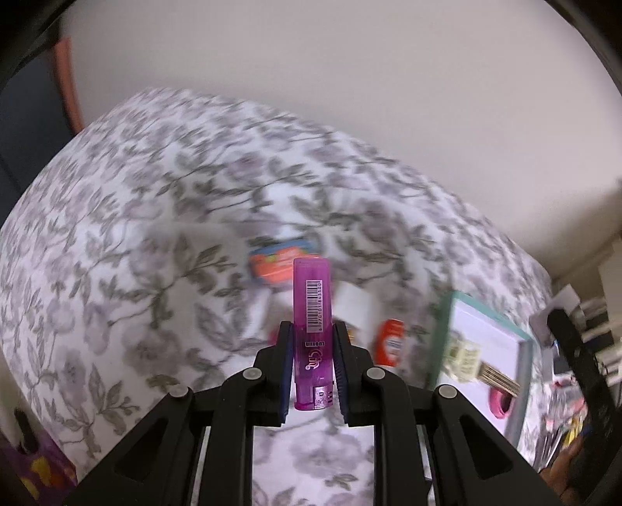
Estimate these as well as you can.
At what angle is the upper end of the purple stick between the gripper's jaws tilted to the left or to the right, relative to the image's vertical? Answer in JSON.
{"direction": "left", "degrees": 2}
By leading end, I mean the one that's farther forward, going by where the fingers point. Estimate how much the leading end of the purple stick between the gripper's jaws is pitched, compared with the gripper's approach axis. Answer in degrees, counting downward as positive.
-63
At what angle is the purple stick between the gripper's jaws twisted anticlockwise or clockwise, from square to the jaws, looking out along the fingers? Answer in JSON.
{"direction": "anticlockwise", "degrees": 2}
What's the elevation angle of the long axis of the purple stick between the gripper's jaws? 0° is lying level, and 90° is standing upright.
14 degrees.
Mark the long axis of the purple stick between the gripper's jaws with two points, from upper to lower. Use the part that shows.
309,257 and 314,409
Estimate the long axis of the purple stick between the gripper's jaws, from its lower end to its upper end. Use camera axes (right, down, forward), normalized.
x=-0.04, y=-0.97, z=0.25
